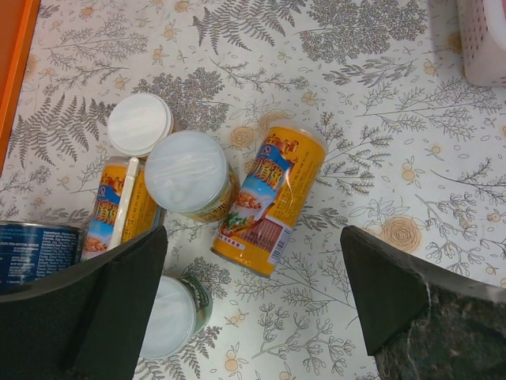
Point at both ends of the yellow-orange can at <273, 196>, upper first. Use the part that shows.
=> <302, 125> and <243, 267>
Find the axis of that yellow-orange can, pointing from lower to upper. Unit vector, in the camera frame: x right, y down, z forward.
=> x=0.39, y=-0.91, z=0.16
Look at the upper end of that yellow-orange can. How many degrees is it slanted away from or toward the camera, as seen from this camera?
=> Away by 10°
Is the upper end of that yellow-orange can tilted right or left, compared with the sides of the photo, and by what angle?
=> Right by 23°
